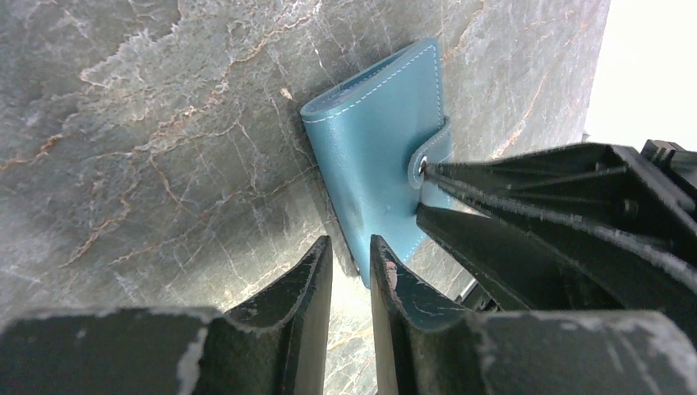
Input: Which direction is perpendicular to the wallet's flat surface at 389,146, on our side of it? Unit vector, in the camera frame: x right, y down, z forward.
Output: (0.70, 0.27, -0.67)
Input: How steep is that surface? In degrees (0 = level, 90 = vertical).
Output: 2 deg
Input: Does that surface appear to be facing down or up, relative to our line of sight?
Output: Down
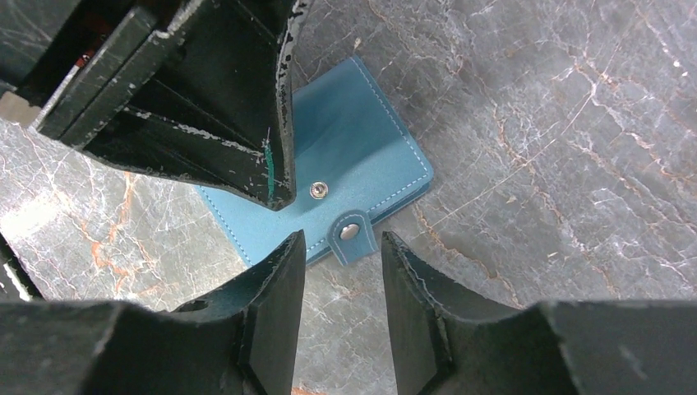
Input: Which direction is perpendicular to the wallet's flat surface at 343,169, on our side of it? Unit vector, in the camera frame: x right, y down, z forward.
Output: (-0.02, 0.05, -1.00)
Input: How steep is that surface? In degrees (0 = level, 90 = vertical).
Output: 3 deg
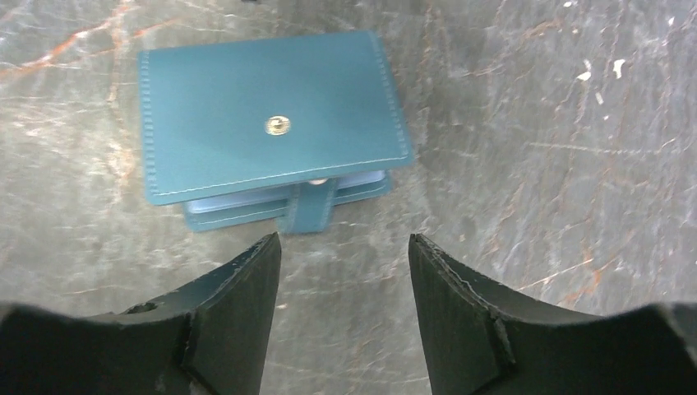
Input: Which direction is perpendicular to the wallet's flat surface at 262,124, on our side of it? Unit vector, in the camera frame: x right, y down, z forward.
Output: (0.14, -0.31, -0.94)
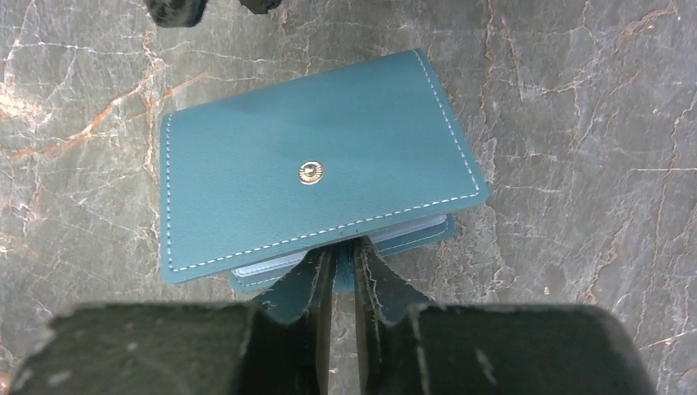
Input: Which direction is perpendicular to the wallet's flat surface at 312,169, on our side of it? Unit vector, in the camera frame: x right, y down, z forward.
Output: (-0.11, -0.44, -0.89)
